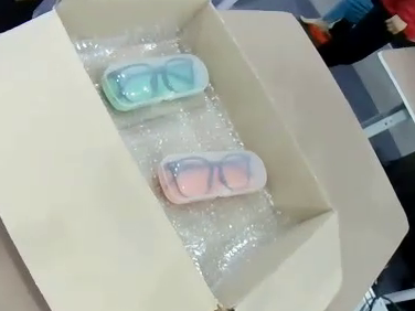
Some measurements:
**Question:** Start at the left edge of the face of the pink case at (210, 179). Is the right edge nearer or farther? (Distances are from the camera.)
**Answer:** Farther.

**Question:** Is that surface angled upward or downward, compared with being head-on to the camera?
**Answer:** Upward.

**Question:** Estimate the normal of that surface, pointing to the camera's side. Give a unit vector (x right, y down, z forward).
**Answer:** x=0.58, y=-0.27, z=-0.77

